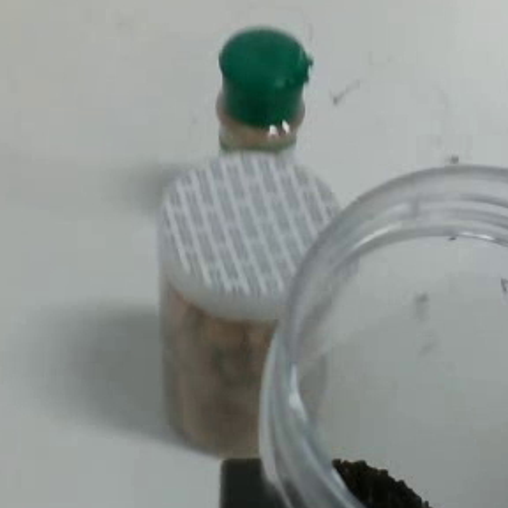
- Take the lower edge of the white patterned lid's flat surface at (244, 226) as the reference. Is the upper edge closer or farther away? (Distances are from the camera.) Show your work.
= Normal (right, down, forward): x=0.03, y=-0.59, z=-0.80
Result: Farther away.
